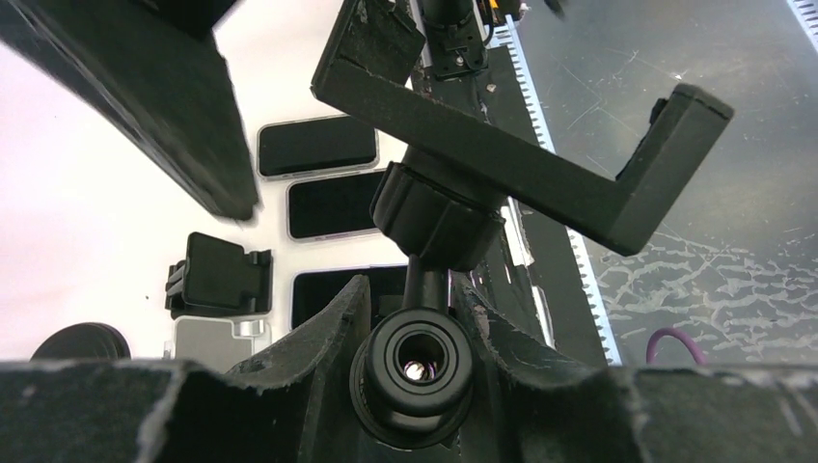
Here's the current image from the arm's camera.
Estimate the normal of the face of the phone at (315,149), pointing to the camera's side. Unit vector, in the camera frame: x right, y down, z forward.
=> x=-0.10, y=-0.30, z=-0.95
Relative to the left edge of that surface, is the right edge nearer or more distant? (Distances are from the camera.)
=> Nearer
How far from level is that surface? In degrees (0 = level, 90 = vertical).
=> 1 deg
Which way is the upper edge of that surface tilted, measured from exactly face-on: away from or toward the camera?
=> Away from the camera
